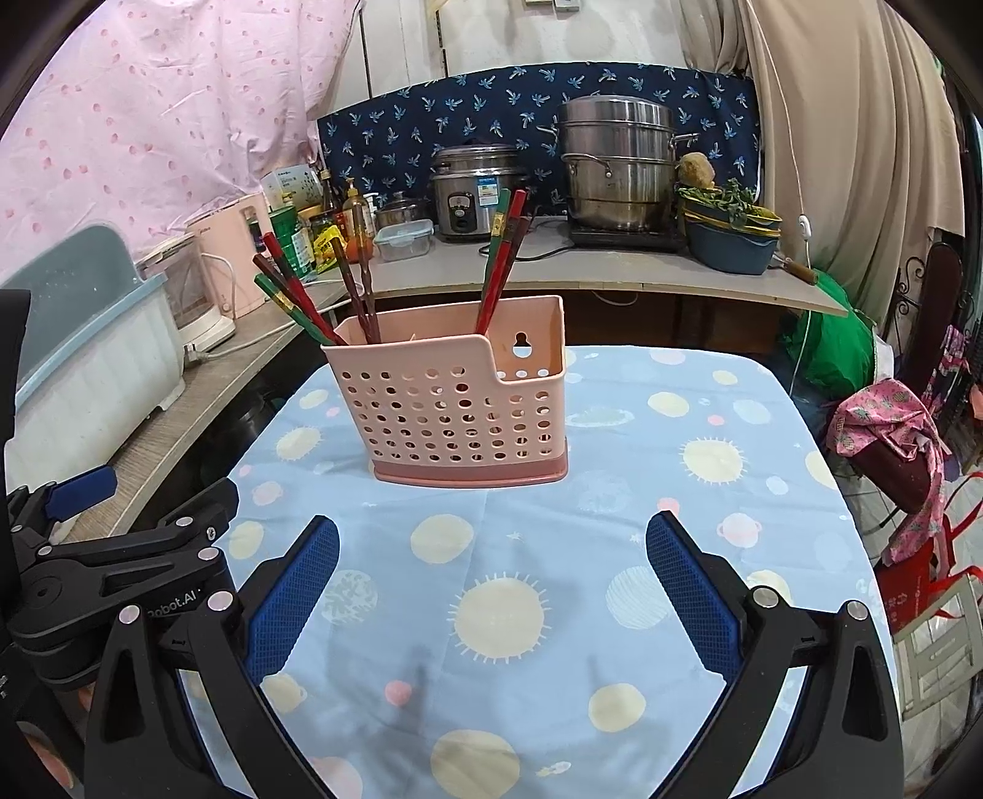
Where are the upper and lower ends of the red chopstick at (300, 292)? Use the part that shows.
(263, 234) and (338, 350)

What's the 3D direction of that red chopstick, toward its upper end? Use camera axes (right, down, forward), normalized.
(-0.23, -0.60, -0.76)

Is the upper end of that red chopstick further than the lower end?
No.

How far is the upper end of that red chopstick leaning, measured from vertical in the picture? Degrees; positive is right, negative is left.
-33

